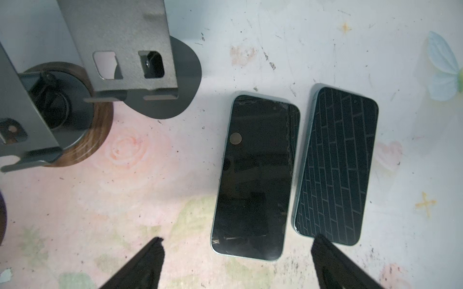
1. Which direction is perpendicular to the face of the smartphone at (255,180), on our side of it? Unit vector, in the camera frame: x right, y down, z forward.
x=0.05, y=-0.10, z=-0.99
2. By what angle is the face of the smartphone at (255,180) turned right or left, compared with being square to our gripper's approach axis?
4 degrees right
